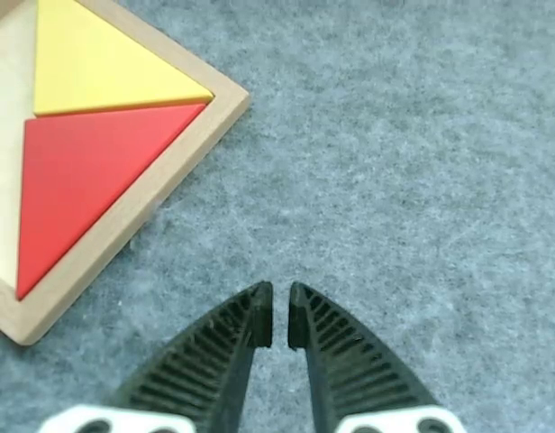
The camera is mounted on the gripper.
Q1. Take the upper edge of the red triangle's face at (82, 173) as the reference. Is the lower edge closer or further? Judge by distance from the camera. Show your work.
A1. Normal (right, down, forward): x=0.02, y=-0.30, z=-0.95
Result: closer

